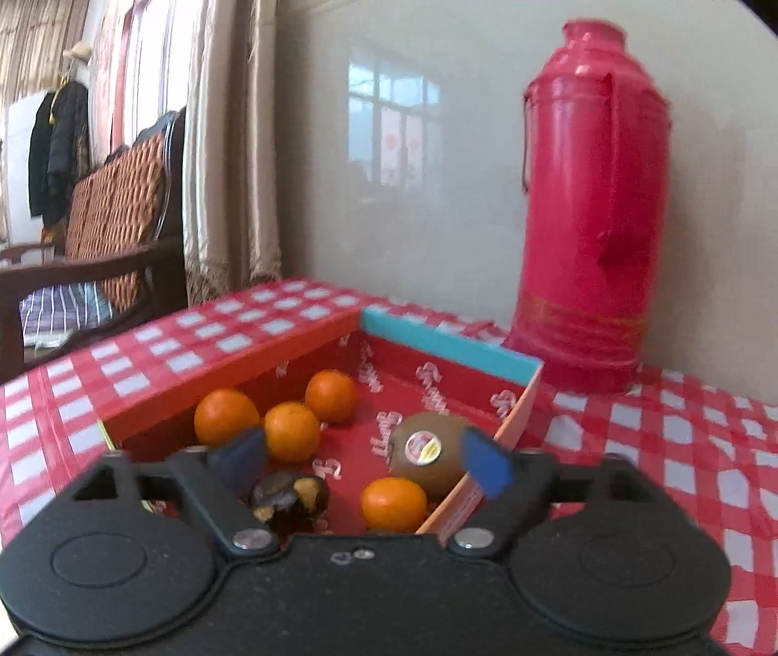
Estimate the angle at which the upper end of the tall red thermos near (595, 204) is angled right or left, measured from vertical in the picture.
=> 1° right
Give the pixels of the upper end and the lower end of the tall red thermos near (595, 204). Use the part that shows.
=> (578, 17) and (572, 392)
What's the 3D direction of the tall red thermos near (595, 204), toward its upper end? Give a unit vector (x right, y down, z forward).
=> x=-0.04, y=-0.93, z=-0.37
